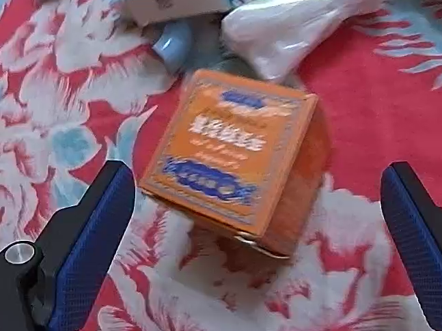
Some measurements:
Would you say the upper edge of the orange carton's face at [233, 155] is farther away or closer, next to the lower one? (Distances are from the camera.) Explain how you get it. Normal (right, down, forward): (-0.34, -0.33, -0.88)
Result: farther away
